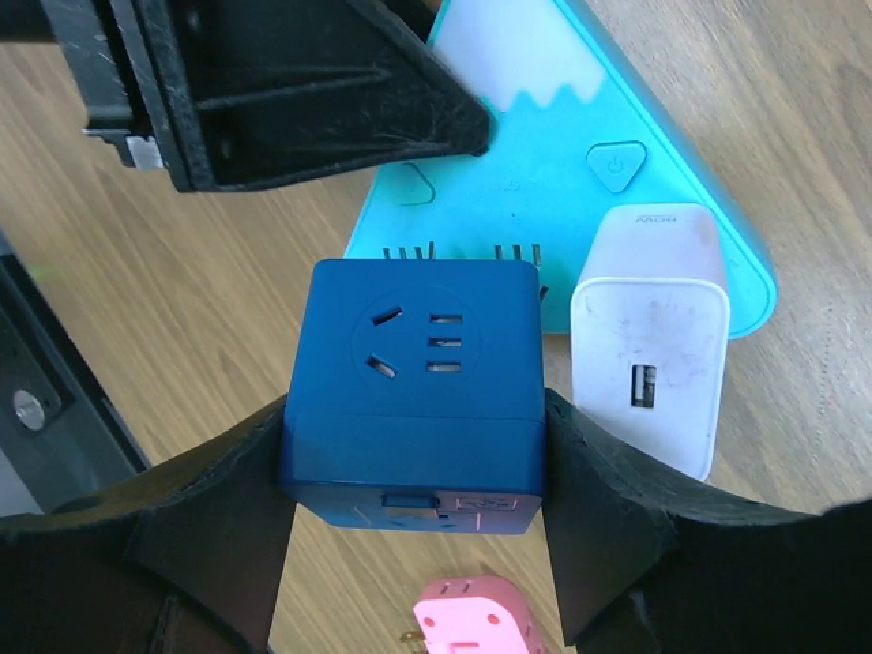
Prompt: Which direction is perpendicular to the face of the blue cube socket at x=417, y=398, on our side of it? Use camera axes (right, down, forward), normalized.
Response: x=-0.03, y=-0.49, z=-0.87

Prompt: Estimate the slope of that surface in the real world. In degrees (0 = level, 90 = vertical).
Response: 50°

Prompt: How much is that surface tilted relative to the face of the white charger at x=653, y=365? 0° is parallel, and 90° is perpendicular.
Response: 60°

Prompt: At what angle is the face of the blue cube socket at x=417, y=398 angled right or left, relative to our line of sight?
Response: 4° left

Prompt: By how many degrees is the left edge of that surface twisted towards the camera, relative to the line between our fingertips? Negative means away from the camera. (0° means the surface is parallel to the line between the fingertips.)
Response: -1

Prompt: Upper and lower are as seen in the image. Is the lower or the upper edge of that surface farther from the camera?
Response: upper

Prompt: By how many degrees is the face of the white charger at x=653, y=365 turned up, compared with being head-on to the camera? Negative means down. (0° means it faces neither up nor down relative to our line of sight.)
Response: -30

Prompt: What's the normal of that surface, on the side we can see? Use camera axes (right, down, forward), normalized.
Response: x=-0.38, y=0.44, z=-0.81

